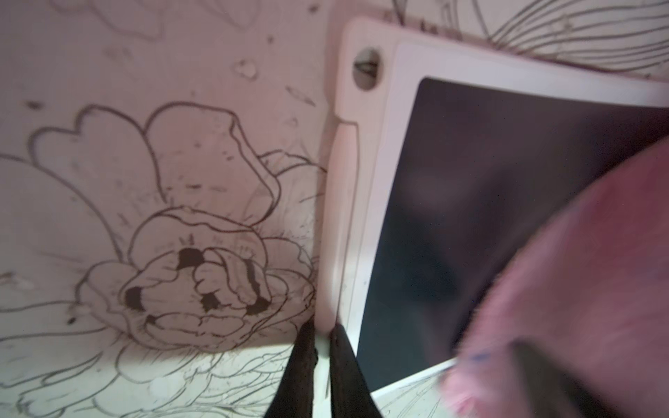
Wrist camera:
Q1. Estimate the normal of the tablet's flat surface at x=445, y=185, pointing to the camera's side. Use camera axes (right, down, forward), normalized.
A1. x=0.34, y=0.47, z=-0.82

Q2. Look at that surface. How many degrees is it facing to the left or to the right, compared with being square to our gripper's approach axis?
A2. right by 18°

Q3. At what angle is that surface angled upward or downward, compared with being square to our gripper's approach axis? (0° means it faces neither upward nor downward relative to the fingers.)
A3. down by 2°

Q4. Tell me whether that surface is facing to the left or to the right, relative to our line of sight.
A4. right

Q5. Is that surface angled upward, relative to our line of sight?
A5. no

